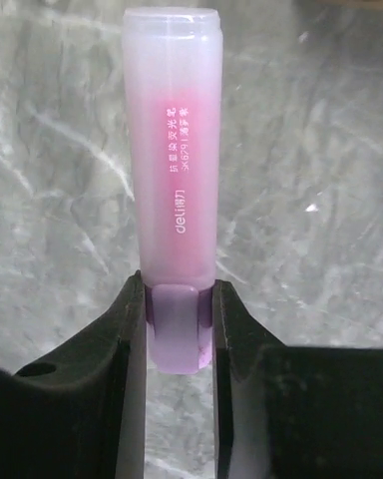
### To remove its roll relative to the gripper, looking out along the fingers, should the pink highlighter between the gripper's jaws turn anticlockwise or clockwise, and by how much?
0 deg

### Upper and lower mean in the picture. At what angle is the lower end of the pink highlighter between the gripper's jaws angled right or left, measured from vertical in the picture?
2 deg right

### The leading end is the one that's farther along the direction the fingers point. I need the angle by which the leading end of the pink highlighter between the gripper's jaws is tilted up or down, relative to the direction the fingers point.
72 deg up

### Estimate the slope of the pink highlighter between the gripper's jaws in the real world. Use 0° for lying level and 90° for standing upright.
0 deg

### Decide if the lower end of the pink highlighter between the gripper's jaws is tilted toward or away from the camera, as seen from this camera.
away from the camera

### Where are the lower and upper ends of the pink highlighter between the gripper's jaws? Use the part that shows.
[183, 374] and [168, 8]

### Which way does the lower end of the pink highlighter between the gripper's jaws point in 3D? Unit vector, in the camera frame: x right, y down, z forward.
(0.02, 0.85, 0.53)

